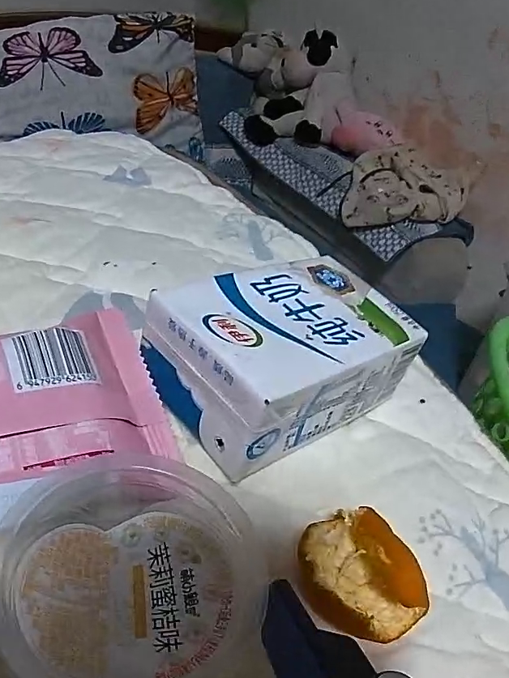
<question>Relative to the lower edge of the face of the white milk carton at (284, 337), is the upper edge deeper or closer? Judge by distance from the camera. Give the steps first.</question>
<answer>Normal (right, down, forward): [0.27, -0.79, -0.55]
Result: Deeper</answer>
